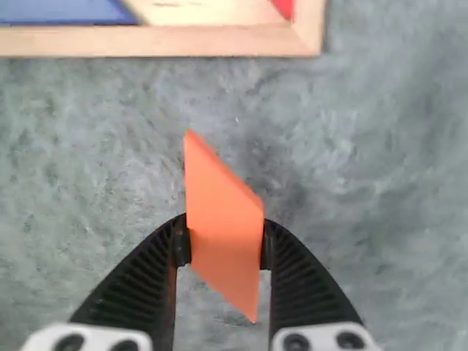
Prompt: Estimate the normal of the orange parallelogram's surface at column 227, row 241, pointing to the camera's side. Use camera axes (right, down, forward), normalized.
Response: [-0.20, 0.40, -0.89]

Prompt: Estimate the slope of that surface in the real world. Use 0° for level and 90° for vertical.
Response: 12 degrees

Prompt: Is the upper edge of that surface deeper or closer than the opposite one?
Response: Closer

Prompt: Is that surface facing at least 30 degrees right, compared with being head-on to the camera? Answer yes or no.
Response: No

